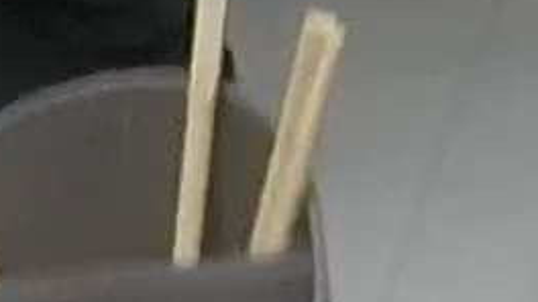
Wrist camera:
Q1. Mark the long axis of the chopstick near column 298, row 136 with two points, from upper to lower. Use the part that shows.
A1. column 330, row 12 and column 266, row 261

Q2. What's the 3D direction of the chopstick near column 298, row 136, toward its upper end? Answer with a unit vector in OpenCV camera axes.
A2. (0.22, -0.89, -0.41)

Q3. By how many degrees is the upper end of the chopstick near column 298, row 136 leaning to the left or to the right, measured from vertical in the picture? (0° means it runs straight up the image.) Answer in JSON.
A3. {"direction": "right", "degrees": 14}

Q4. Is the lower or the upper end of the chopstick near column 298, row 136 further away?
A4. Lower.

